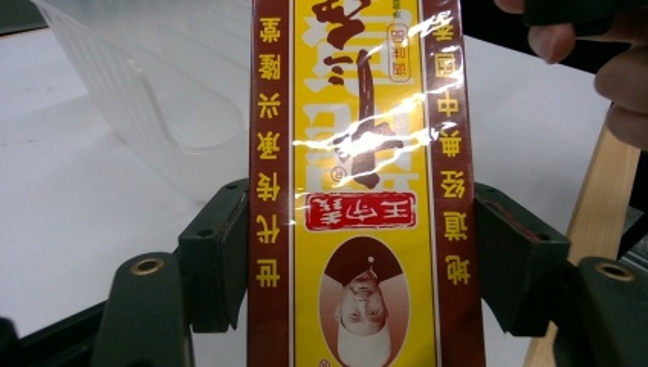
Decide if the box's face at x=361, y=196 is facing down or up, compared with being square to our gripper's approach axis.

up

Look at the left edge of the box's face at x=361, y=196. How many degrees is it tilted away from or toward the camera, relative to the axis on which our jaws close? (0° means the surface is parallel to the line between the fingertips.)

1° away

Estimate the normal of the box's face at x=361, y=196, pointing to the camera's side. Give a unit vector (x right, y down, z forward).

(-0.02, -0.11, -0.99)

